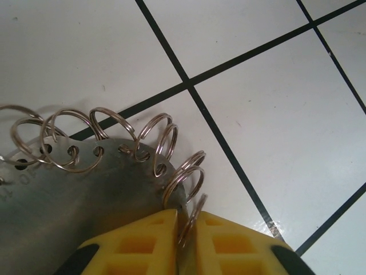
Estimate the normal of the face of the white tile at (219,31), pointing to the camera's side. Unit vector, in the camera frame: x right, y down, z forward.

x=0.28, y=-0.19, z=-0.94

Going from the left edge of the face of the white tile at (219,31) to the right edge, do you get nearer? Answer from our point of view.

No

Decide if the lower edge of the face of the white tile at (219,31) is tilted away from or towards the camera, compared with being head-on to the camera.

Towards

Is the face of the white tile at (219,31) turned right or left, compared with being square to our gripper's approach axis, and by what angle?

20° right

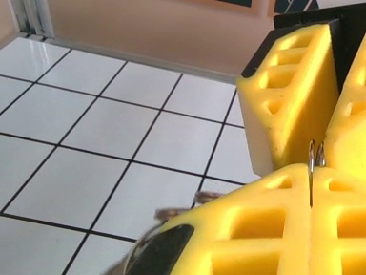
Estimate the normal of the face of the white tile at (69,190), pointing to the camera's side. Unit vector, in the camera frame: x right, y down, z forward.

x=-0.01, y=-0.66, z=-0.75

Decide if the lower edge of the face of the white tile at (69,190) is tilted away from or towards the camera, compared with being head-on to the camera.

Towards

